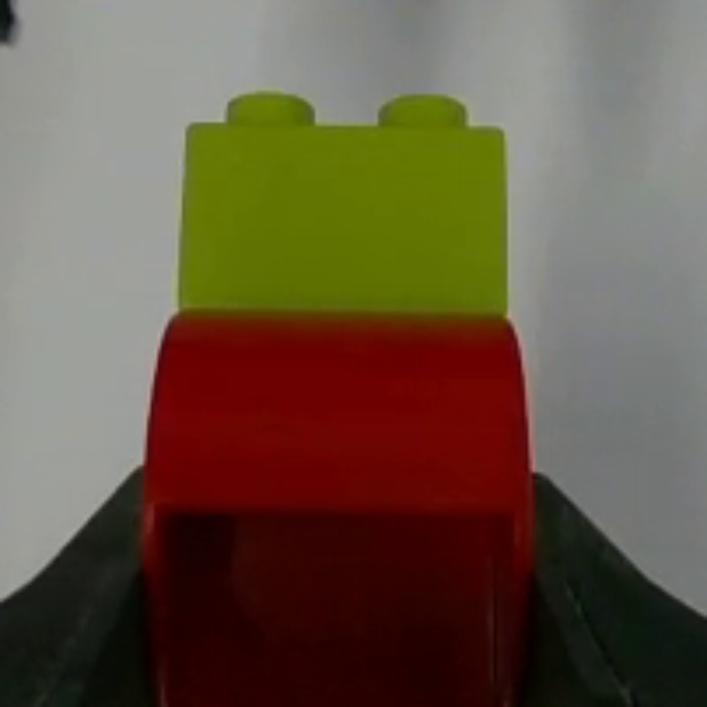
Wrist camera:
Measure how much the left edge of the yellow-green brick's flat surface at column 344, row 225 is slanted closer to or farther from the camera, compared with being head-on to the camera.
farther from the camera by 1 deg
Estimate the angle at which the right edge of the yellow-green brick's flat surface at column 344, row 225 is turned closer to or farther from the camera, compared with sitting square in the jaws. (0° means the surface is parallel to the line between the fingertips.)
closer to the camera by 1 deg
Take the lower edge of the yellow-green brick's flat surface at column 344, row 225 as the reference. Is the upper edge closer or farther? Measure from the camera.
farther
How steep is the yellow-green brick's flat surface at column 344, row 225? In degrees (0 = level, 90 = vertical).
20 deg
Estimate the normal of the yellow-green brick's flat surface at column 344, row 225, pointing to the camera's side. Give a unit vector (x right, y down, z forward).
(-0.01, -0.17, -0.99)
